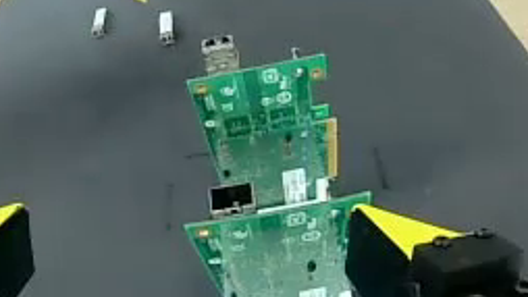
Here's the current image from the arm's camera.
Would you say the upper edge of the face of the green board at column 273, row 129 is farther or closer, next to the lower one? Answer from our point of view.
closer

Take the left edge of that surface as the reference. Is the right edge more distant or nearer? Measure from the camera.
more distant

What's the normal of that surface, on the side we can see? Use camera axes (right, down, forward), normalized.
[0.13, 0.76, -0.64]

